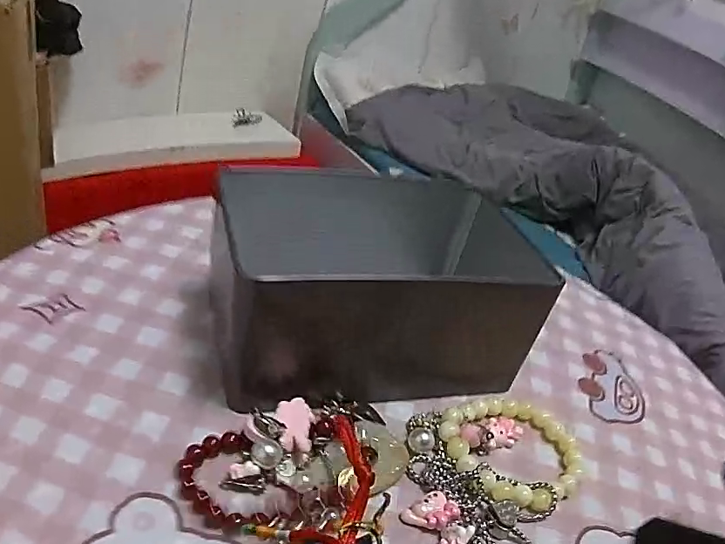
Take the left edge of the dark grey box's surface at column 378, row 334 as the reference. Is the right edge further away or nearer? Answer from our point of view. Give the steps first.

Normal (right, down, forward): [0.30, 0.57, -0.77]
Result: further away

